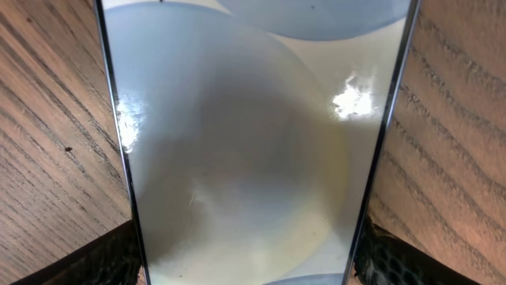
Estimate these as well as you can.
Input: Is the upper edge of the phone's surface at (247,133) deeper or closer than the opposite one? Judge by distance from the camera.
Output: closer
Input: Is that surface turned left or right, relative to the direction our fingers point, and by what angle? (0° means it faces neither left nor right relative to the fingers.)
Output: 2 degrees right
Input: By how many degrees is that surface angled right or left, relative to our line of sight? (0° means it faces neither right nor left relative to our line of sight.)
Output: 1 degree right
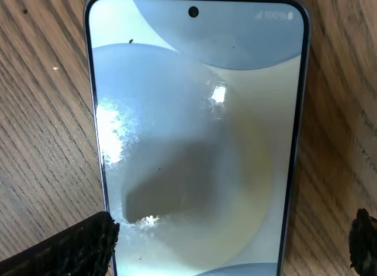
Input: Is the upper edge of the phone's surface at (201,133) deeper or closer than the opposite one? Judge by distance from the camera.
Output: closer
